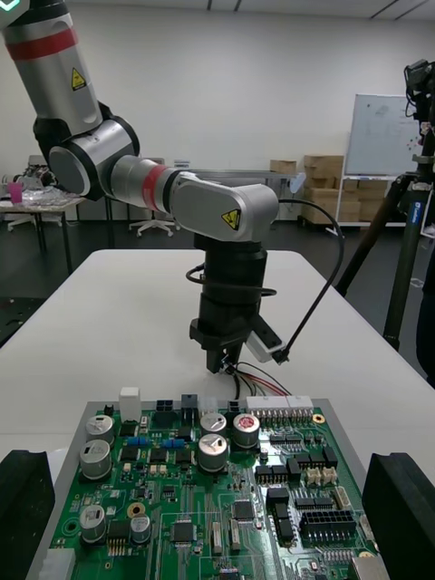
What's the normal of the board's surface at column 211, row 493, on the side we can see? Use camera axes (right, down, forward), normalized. x=0.03, y=-0.92, z=-0.39
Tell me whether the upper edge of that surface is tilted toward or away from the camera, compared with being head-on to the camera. away
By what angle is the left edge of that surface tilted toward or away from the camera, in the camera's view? 2° toward
